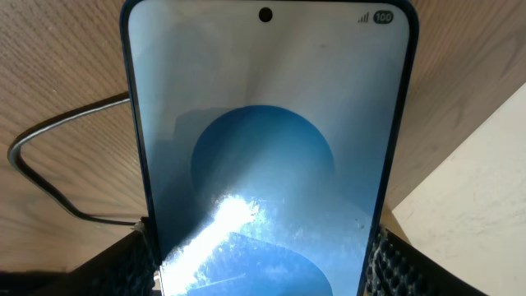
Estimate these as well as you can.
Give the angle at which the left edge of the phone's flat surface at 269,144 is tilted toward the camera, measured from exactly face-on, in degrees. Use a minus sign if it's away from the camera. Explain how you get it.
Normal (right, down, forward): (-0.04, 0.35, -0.94)
Result: -1
